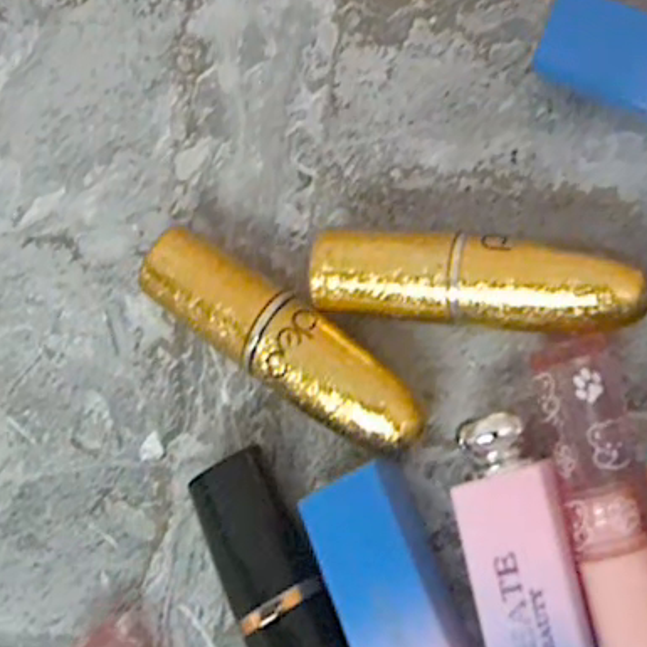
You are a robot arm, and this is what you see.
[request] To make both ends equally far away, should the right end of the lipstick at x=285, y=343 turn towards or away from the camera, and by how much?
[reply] turn it away from the camera by 20 degrees
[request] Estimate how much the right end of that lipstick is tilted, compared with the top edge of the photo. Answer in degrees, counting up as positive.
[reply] -36
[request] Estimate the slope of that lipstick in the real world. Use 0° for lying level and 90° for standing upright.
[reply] 1 degree
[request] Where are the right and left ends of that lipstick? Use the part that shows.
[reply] x=417, y=439 and x=152, y=246
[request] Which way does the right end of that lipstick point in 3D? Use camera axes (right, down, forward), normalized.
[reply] [0.79, 0.53, -0.32]
